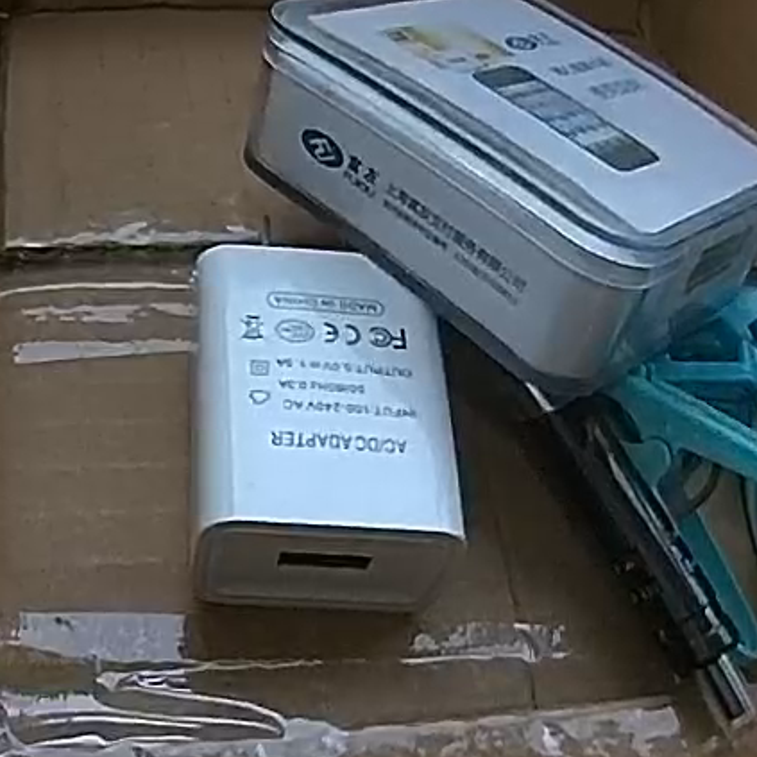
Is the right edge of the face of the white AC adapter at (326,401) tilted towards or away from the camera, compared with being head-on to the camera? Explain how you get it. Normal (right, down, forward): x=0.23, y=-0.60, z=-0.77
Result: away from the camera
